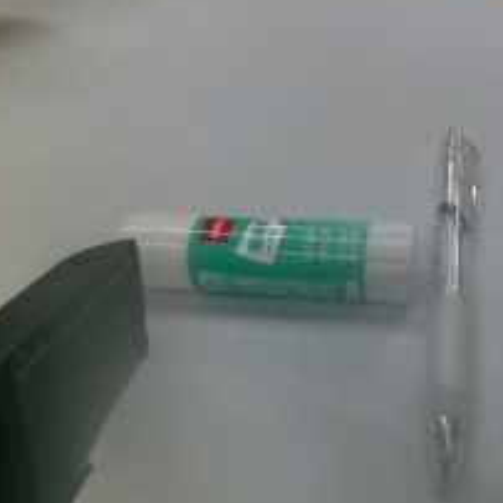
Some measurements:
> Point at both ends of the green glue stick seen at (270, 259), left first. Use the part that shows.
(120, 252) and (411, 264)
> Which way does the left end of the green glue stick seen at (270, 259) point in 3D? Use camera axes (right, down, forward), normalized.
[-0.94, -0.04, 0.33]
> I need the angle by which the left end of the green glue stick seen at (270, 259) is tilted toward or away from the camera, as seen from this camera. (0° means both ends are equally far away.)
away by 19°
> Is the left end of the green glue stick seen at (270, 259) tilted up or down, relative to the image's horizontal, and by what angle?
up by 2°
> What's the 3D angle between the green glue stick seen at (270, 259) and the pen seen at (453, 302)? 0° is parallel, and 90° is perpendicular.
87°
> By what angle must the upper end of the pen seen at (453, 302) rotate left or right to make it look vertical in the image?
turn it left by 3°
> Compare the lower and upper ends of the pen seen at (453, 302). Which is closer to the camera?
lower
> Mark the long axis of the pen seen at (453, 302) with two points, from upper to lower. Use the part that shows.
(463, 130) and (442, 486)
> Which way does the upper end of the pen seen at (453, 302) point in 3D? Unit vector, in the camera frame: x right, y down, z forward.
[0.30, -0.72, 0.63]
